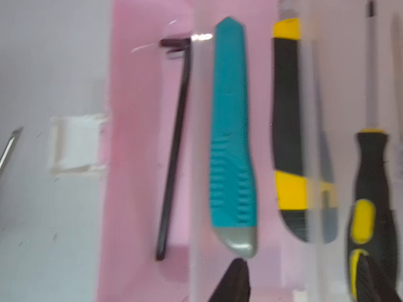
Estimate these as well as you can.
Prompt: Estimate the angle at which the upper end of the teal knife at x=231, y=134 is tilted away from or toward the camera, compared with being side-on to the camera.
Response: away by 8°

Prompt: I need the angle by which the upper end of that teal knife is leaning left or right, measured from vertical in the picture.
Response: left by 1°

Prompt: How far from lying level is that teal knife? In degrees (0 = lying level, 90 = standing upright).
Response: 2°

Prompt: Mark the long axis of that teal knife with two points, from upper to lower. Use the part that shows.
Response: x=229, y=17 and x=233, y=260

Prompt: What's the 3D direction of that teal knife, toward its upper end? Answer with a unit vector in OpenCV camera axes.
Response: [-0.02, -1.00, 0.08]

